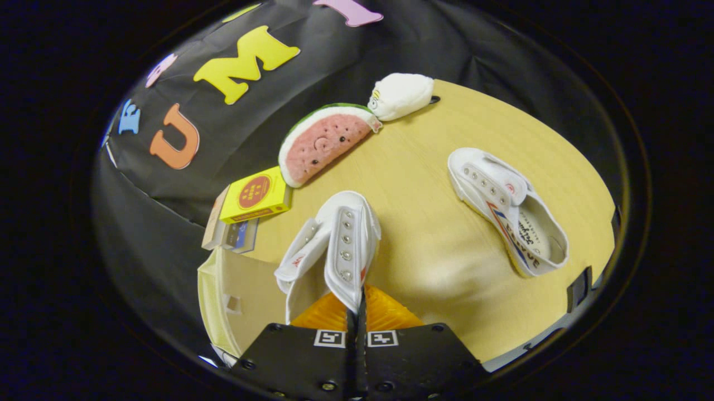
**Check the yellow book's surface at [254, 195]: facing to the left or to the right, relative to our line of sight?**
left

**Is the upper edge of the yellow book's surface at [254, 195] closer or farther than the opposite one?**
farther

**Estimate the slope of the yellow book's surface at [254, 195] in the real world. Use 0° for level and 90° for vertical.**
22°

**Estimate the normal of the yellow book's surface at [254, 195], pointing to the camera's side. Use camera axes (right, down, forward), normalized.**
(-0.17, -0.48, -0.86)

